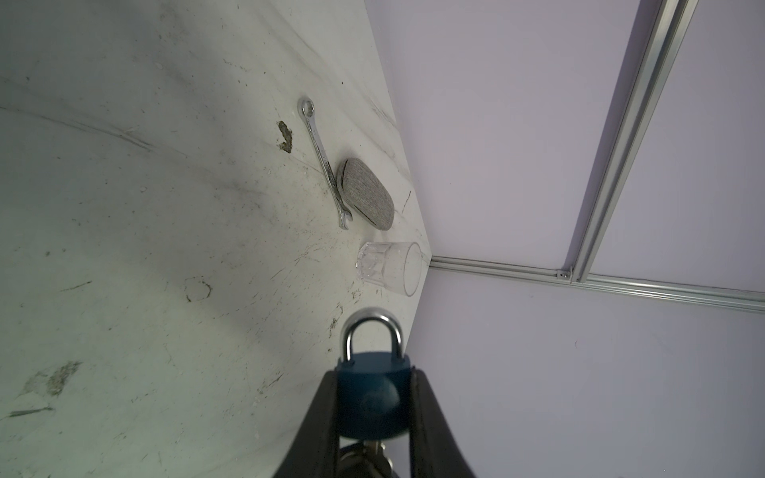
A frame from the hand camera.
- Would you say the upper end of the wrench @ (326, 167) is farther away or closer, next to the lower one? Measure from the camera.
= Closer.
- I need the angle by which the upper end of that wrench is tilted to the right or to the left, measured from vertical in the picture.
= Left by 20°.
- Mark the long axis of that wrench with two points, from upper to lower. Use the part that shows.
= (301, 98) and (349, 228)
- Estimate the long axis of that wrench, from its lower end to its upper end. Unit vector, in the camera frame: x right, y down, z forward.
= x=-0.24, y=-0.76, z=-0.60
